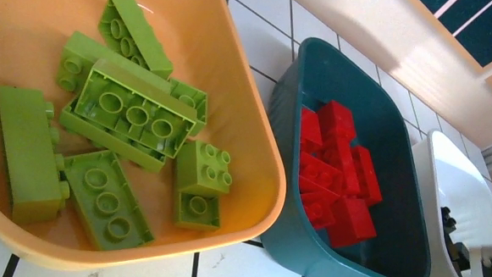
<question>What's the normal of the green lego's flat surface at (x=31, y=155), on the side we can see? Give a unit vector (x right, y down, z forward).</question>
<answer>[0.52, -0.50, -0.69]</answer>
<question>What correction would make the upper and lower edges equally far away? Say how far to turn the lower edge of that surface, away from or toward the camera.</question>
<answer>turn it 28 degrees away from the camera</answer>
